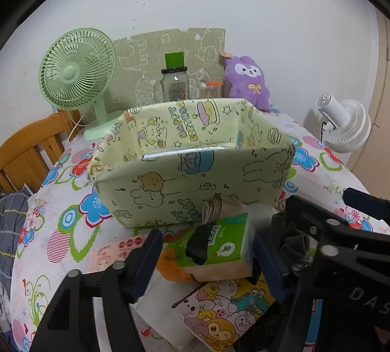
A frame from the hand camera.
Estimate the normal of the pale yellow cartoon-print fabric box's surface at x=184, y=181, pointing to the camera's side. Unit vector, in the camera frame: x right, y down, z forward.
(0.13, 0.67, -0.73)
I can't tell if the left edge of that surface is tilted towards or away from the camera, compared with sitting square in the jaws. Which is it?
towards the camera
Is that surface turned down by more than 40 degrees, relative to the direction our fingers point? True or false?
false
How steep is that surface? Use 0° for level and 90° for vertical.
89 degrees
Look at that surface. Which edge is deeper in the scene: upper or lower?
the lower edge
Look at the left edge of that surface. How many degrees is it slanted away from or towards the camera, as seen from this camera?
towards the camera by 7 degrees
